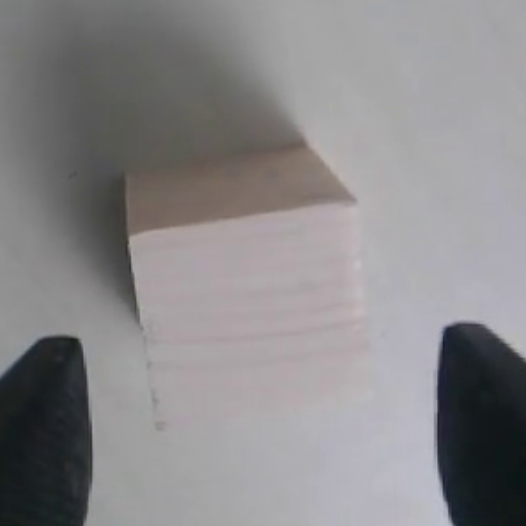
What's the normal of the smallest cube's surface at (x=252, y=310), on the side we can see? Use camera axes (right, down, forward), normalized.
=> x=0.16, y=0.33, z=-0.93
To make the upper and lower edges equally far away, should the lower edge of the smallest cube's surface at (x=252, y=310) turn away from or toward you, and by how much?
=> turn it 22° toward me
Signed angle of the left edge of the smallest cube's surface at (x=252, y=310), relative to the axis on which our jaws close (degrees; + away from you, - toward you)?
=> -7
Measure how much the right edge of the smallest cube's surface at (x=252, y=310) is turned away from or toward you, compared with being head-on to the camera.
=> 9° away from me
